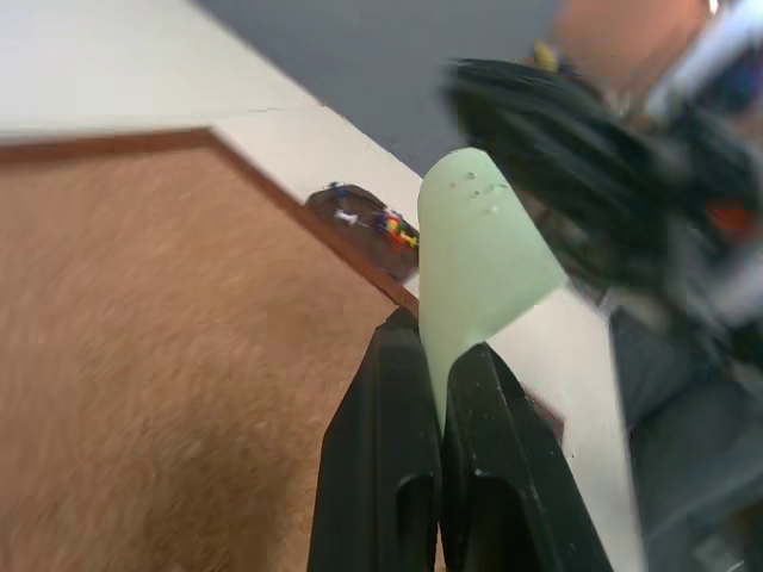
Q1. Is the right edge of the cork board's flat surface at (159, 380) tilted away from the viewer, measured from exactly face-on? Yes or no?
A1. yes

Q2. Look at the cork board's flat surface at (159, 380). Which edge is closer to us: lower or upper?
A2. lower

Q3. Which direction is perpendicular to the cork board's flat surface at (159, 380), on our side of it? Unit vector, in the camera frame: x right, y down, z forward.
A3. (0.53, -0.69, -0.49)

